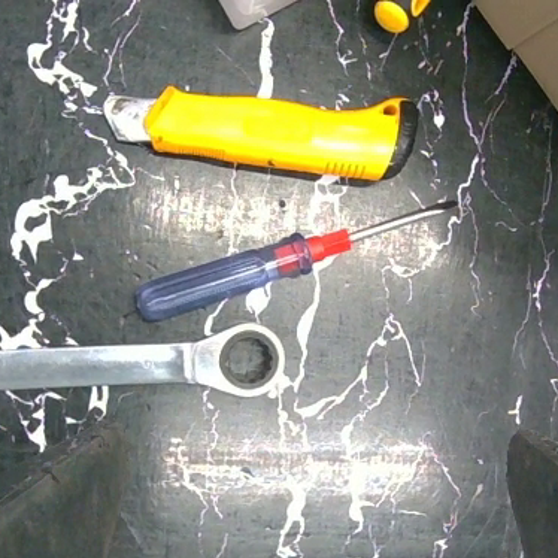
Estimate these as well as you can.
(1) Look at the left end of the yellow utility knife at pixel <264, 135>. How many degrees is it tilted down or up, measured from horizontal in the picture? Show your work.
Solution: Ends: left <105, 116>; right <414, 153>
Result: up by 7°
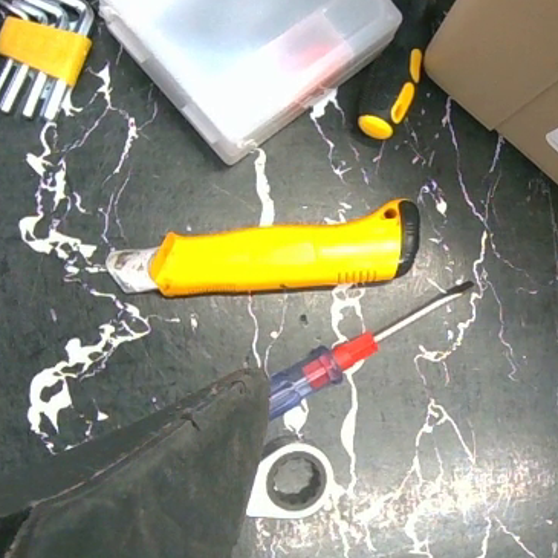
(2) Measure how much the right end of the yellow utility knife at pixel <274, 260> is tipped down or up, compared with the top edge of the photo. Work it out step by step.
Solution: Ends: right <423, 244>; left <108, 277>
Result: up by 6°
